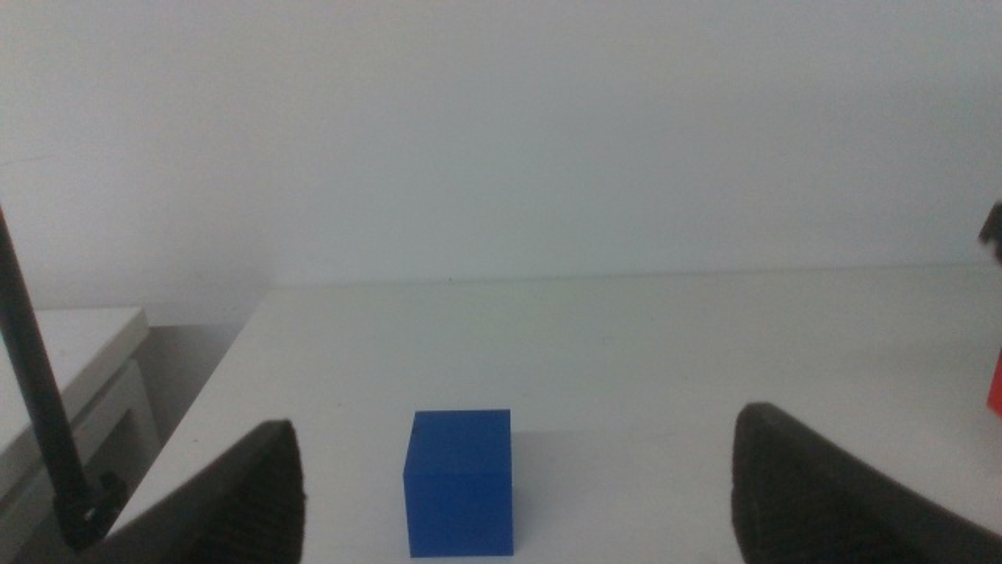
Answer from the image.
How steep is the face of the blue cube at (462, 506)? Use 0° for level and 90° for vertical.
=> 86°
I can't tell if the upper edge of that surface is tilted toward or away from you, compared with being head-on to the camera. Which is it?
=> toward
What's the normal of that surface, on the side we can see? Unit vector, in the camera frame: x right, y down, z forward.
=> (0.05, 0.46, -0.89)
